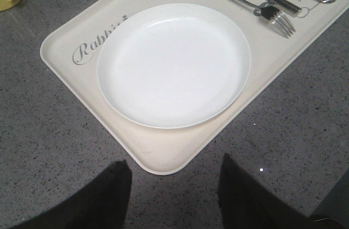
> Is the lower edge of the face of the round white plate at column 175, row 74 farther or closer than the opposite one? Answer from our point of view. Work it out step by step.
Normal (right, down, forward): (-0.10, -0.46, -0.88)
Result: Closer.
